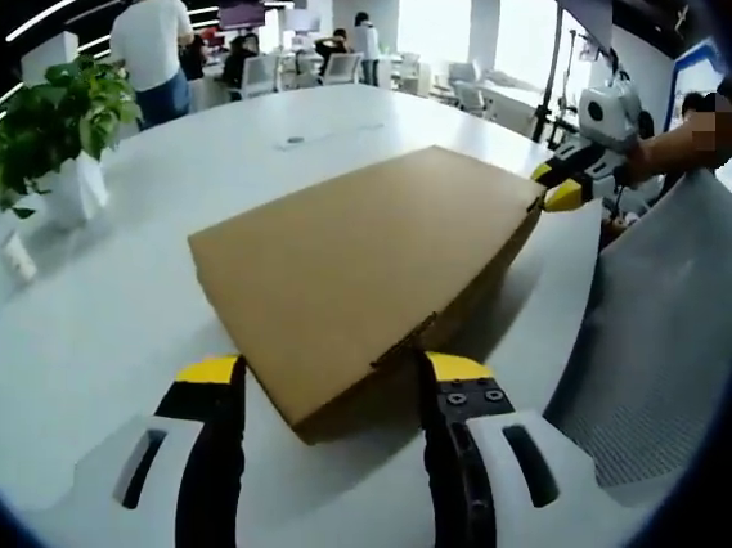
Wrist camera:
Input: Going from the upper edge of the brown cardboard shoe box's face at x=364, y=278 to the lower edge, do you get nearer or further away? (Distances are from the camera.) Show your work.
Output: Normal (right, down, forward): x=0.04, y=-0.70, z=-0.71
Result: nearer
